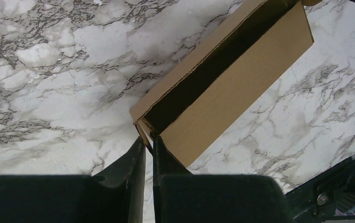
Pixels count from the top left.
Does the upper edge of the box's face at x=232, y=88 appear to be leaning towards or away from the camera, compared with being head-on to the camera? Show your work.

Normal (right, down, forward): [0.41, 0.29, -0.86]
Result: towards

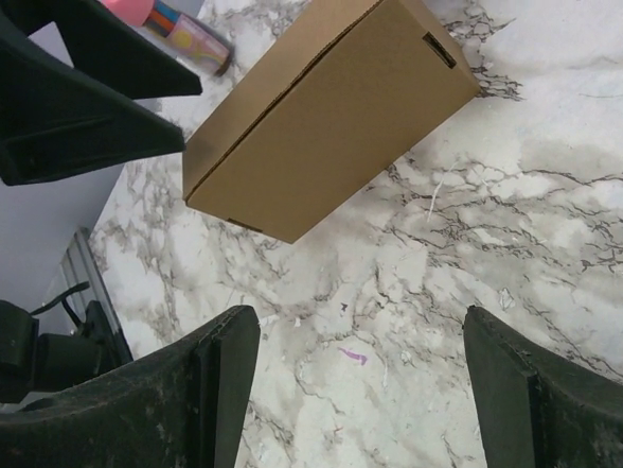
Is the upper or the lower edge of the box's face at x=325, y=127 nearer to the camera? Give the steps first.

Normal (right, down, forward): [0.19, 0.79, -0.59]
Result: upper

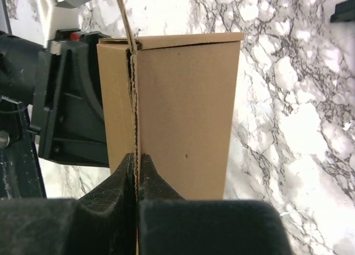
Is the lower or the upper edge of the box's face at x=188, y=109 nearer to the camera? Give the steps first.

Normal (right, down, forward): [0.70, 0.23, -0.67]
Result: upper

